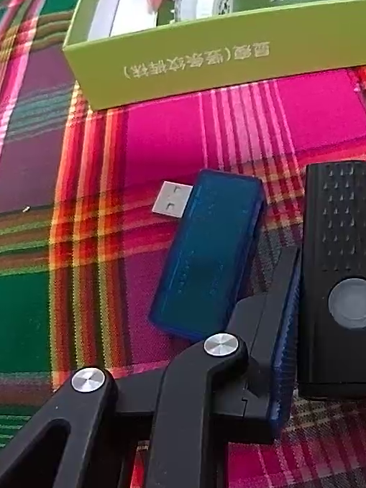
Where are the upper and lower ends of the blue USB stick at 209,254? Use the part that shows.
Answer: 235,169 and 187,339
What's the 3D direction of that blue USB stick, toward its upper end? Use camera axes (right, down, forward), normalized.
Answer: (0.30, -0.90, 0.32)
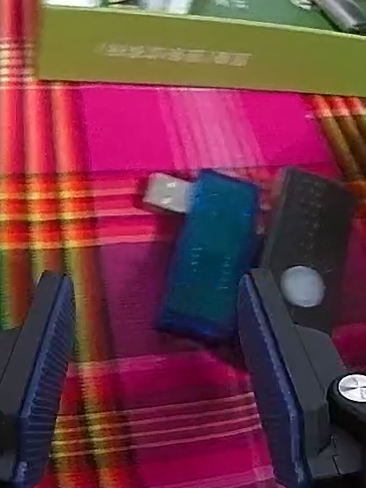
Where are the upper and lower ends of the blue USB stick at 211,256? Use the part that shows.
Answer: 229,174 and 192,338
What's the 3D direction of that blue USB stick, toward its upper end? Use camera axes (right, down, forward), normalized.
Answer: (0.22, -0.84, 0.50)
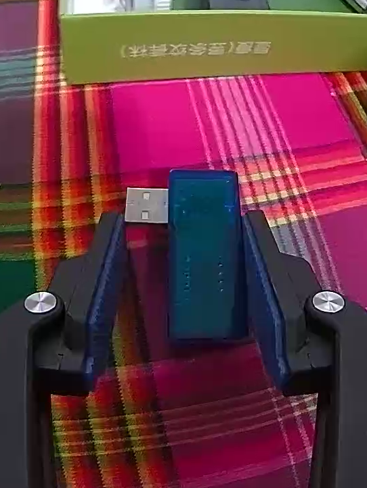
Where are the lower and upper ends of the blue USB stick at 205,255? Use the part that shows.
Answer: 207,340 and 203,169
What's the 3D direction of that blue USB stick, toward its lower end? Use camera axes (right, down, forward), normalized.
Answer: (0.01, 0.97, -0.24)
